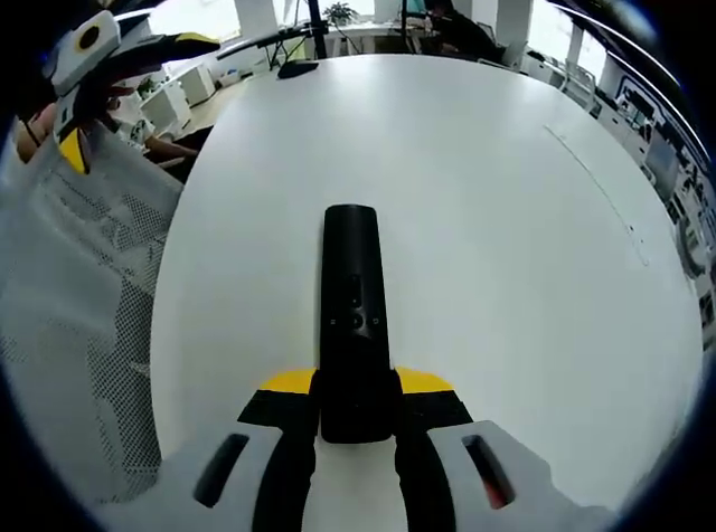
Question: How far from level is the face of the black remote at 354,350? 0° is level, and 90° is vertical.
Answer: 2 deg

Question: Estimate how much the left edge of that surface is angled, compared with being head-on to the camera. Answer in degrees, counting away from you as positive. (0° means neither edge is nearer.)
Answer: 2

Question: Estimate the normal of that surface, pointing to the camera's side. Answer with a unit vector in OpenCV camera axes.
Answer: [-0.02, -0.45, -0.89]

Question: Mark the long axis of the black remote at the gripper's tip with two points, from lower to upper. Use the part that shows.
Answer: 353,443 and 351,205

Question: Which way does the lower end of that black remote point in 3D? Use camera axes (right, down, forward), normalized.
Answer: [0.02, 0.89, -0.46]

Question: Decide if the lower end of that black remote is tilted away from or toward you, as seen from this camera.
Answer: toward

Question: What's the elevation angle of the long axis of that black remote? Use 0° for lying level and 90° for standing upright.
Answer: 0 deg

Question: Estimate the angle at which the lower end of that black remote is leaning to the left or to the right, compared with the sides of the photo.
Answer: right by 1 deg

